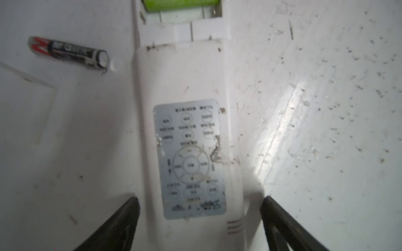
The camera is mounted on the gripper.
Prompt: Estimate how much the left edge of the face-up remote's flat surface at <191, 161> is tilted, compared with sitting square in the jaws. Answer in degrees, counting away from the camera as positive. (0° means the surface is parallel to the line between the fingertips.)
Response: -1

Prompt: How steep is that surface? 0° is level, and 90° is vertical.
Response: 3 degrees

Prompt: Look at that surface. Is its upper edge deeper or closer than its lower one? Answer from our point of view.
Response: Closer

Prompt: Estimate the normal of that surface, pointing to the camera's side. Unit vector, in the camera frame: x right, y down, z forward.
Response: [0.04, 0.08, -1.00]

